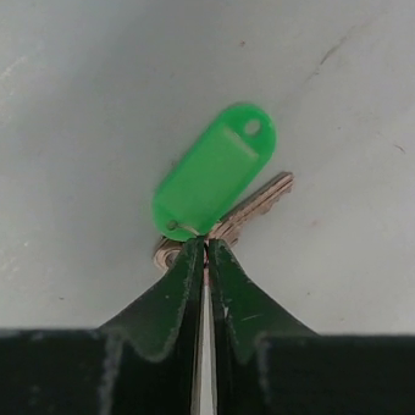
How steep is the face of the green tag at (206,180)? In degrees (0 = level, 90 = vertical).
7°.

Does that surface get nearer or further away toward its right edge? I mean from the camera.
Further away.

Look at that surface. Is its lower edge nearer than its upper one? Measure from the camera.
No.

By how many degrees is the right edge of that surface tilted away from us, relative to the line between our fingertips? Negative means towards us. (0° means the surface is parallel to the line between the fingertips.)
10

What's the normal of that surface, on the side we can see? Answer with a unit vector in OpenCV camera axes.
(0.17, 0.32, -0.93)

